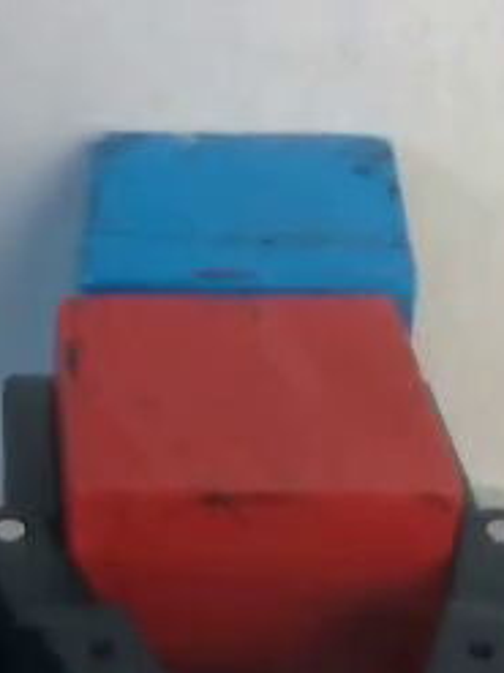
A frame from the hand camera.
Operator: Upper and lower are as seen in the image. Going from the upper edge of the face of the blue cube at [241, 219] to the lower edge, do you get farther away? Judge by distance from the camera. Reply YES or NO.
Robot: NO
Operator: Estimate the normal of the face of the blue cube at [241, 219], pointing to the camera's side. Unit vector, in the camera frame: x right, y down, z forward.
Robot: x=0.08, y=-0.85, z=-0.52
